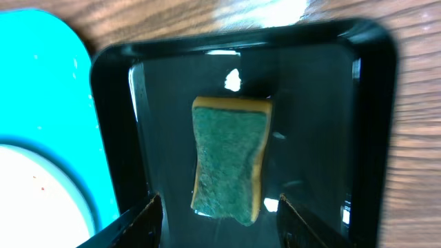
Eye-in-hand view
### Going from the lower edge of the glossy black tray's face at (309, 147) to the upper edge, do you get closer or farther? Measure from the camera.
closer

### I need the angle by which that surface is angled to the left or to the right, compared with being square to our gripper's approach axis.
to the left by 10 degrees

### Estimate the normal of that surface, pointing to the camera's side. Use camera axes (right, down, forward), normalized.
(-0.17, 0.26, -0.95)

